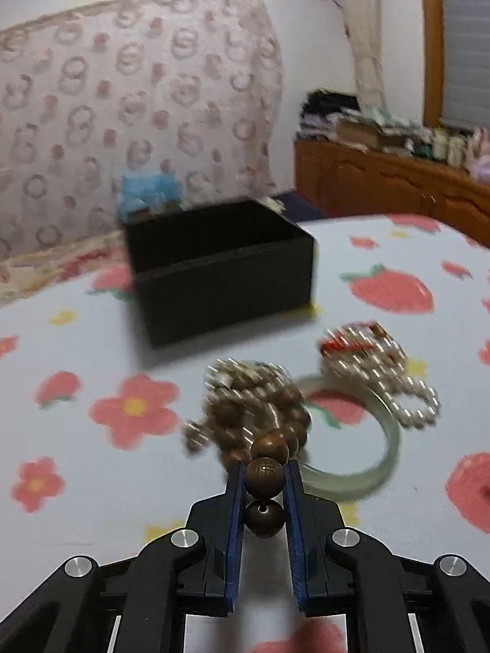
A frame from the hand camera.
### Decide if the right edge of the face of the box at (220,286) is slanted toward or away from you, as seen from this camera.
away

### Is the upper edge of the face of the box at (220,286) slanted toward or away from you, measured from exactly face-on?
toward

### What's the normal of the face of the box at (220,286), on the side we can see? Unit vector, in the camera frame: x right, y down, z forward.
[0.36, 0.54, -0.76]

